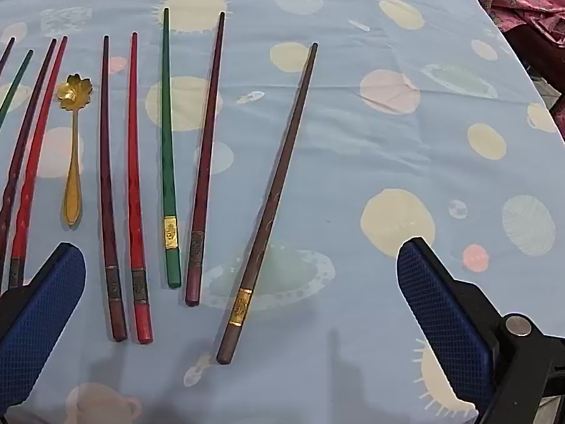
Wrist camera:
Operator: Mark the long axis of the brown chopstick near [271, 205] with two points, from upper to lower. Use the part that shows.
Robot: [315, 43] and [222, 364]
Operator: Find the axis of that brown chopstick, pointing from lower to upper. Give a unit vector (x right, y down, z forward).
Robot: x=0.23, y=-0.85, z=0.47
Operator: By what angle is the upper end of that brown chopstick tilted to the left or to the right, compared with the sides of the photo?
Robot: 16 degrees to the right
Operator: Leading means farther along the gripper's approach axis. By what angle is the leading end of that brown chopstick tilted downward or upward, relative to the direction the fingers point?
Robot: 37 degrees upward
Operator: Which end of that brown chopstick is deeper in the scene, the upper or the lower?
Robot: the upper end
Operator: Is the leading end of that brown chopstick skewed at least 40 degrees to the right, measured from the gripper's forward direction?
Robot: nope
